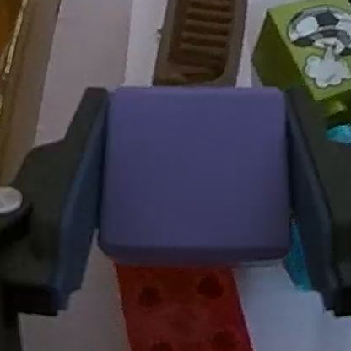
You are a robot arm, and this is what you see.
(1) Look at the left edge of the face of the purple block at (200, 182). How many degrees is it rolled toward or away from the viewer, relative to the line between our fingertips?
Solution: 3 degrees away from the viewer
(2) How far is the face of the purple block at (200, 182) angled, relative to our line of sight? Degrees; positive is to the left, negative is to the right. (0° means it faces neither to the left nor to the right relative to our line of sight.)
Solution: 2
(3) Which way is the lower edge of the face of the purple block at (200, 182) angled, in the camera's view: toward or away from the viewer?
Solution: toward the viewer
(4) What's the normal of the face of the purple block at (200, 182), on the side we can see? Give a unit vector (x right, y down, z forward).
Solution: x=-0.08, y=-0.21, z=-0.97
